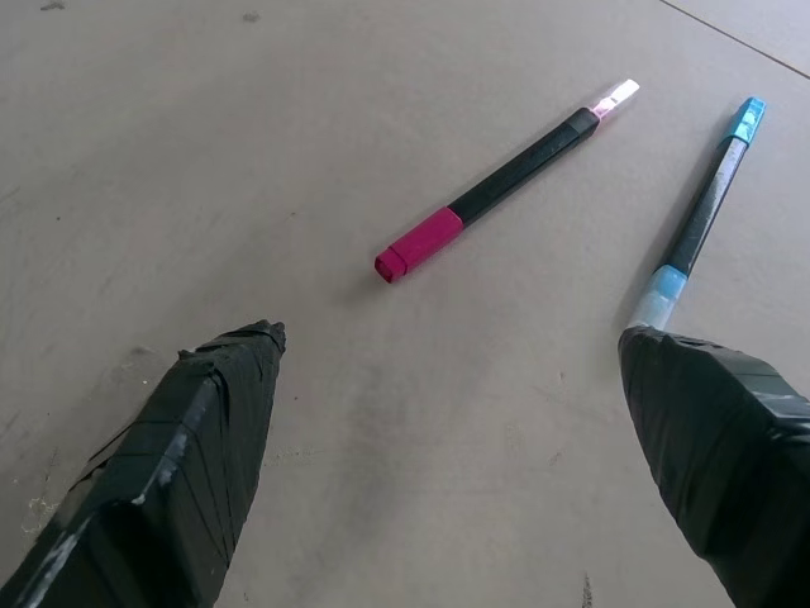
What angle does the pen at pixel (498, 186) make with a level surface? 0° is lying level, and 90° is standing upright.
1 degree
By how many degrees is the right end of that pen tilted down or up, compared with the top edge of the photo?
37 degrees up
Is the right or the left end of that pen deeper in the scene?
the right end
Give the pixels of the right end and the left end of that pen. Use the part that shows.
(636, 82) and (380, 275)
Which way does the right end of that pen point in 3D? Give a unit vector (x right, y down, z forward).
[0.72, -0.58, 0.39]
